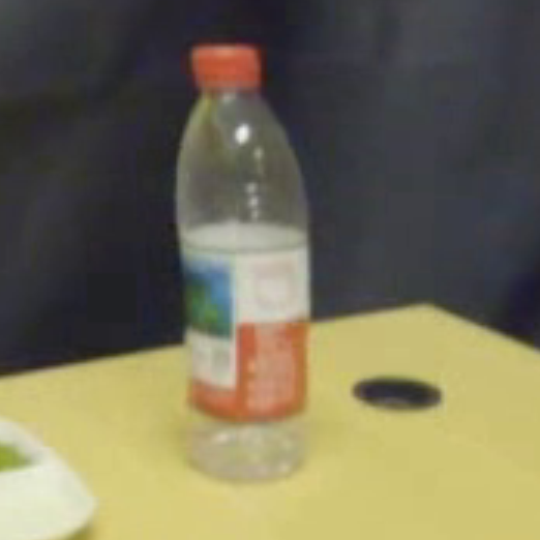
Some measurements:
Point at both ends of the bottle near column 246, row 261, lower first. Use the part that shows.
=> column 246, row 480 and column 223, row 44
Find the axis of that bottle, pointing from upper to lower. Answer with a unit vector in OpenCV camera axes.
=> x=0.00, y=0.99, z=0.13
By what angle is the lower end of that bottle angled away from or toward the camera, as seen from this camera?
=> Away from the camera by 7°.
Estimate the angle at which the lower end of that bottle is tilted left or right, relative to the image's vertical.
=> Right by 3°.
